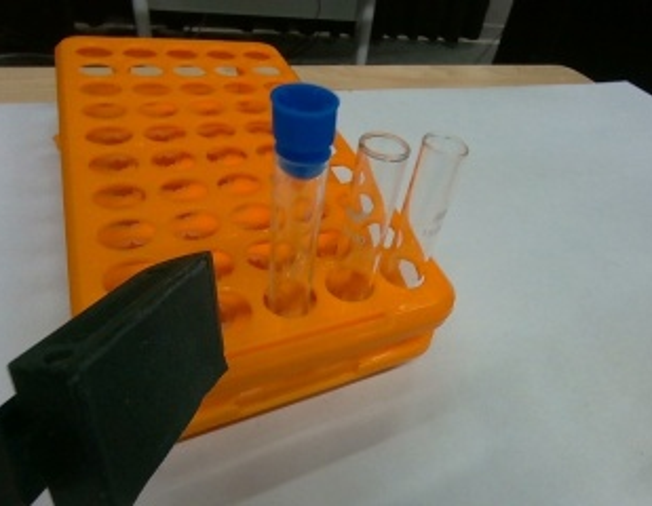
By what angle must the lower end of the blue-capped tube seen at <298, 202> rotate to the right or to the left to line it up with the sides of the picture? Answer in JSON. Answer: {"turn": "right", "degrees": 5}
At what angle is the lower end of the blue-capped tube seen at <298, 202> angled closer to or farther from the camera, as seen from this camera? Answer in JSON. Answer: {"direction": "farther", "degrees": 45}
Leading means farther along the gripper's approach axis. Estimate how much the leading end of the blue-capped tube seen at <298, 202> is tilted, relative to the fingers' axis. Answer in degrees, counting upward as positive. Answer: -61
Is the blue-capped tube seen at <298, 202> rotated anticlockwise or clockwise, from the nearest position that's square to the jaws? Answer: clockwise
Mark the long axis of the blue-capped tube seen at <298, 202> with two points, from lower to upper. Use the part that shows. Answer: <289, 315> and <307, 84>
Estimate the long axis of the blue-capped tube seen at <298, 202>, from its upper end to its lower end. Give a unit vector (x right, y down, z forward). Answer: (-0.10, 0.67, 0.74)
